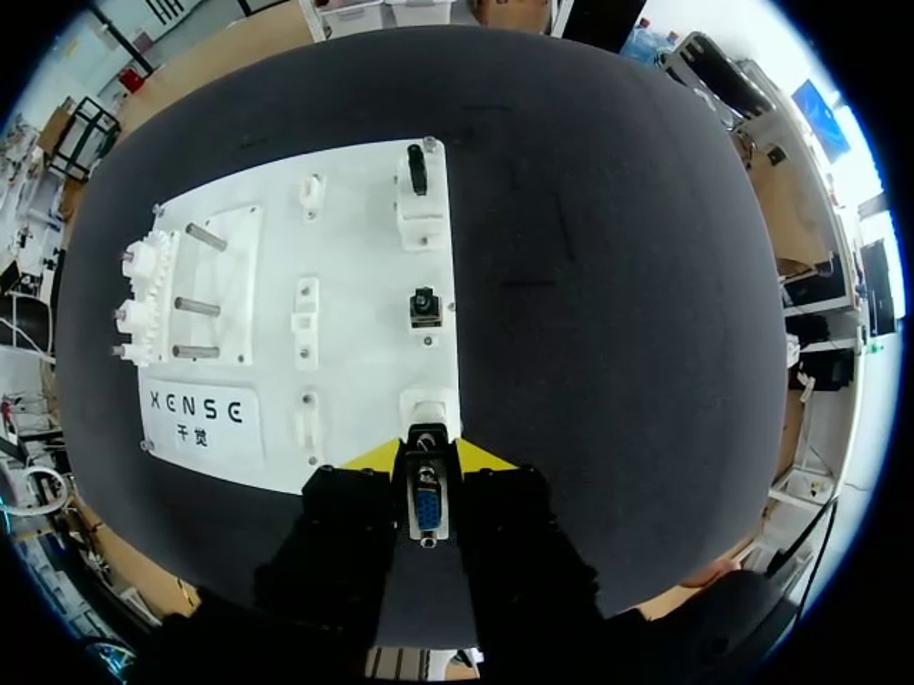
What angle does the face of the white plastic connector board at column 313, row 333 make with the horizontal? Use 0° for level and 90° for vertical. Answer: 0°.
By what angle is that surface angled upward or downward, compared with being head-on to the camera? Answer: 5° up.
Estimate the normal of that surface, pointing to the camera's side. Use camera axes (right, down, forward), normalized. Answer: x=0.07, y=-0.05, z=-1.00
